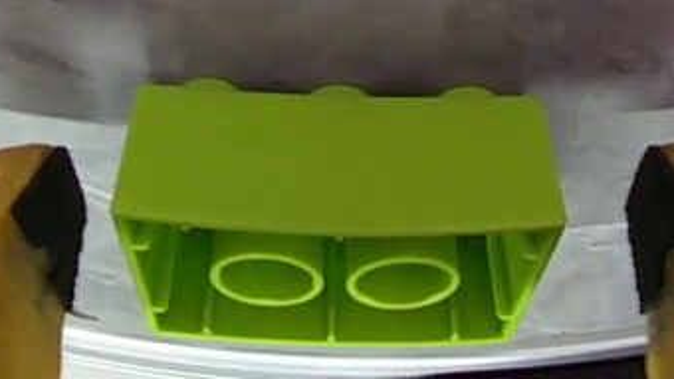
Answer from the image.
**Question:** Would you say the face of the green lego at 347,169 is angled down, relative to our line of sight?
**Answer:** no

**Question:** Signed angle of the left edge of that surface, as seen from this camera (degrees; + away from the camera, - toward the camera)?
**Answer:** -3

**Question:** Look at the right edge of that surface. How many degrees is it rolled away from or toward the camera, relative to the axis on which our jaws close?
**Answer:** away by 3°

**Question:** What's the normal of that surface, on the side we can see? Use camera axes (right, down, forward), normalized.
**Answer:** (0.04, -0.53, -0.85)

